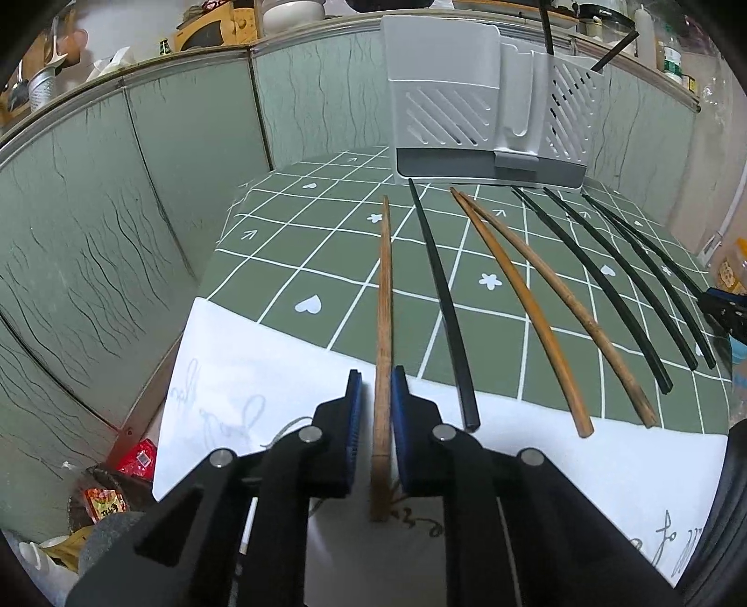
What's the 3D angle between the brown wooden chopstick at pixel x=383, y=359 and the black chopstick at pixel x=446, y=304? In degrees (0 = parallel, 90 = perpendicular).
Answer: 3 degrees
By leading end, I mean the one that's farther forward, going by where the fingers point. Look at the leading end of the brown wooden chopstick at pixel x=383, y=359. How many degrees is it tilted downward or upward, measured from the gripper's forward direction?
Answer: upward by 32 degrees
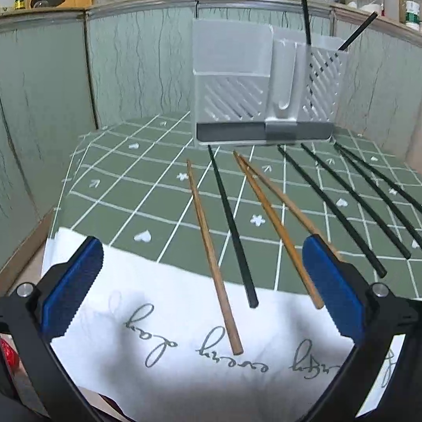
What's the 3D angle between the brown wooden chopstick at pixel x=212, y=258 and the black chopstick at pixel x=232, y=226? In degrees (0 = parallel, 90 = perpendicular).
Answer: 4 degrees
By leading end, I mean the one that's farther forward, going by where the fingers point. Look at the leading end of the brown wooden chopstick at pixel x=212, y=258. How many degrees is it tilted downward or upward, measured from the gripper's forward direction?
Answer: upward by 19 degrees
